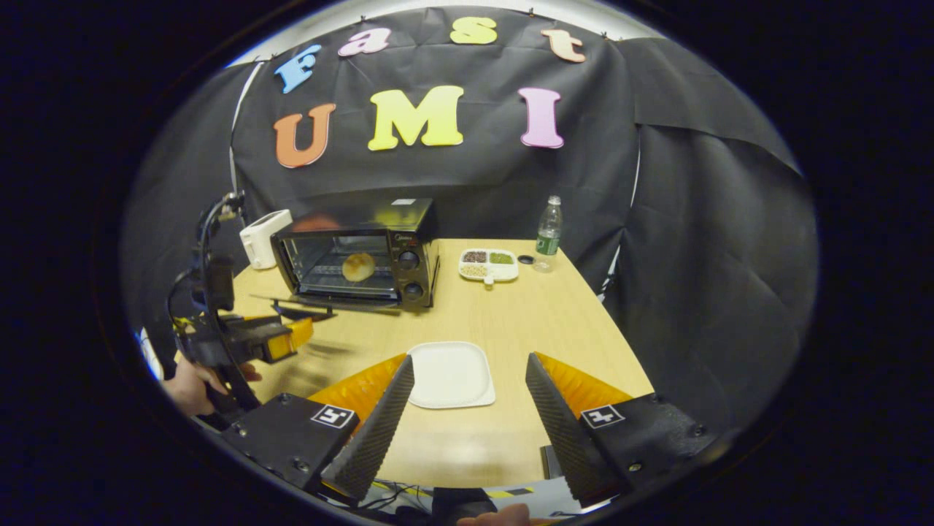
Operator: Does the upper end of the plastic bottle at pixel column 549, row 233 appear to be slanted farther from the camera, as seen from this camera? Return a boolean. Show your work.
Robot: Ends: upper column 554, row 195; lower column 542, row 272
Axis, lower to upper (right, down, forward): x=0.04, y=-0.93, z=-0.37
Result: false
